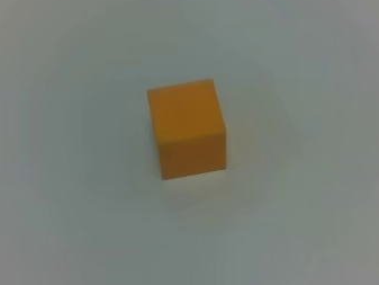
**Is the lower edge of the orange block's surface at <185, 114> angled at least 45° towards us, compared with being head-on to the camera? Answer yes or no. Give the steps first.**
Normal (right, down, forward): [-0.06, -0.55, -0.83]
Result: No.

